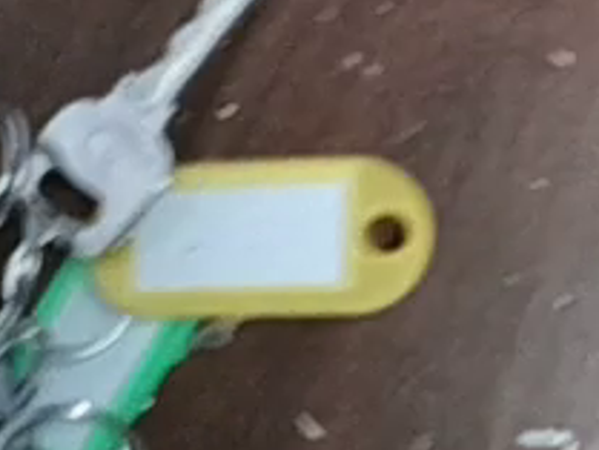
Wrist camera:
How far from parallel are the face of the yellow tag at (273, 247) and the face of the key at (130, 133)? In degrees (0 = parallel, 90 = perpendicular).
2 degrees

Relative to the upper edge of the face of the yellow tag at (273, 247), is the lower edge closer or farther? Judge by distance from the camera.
closer

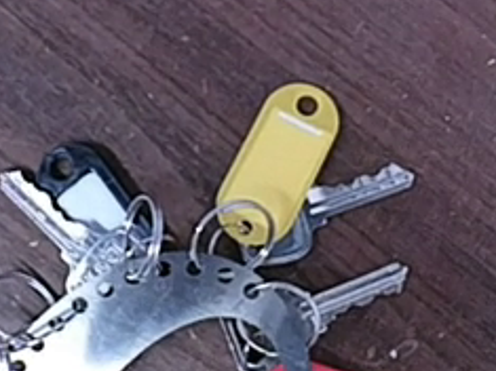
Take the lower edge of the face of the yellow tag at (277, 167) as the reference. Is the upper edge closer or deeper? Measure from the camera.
deeper

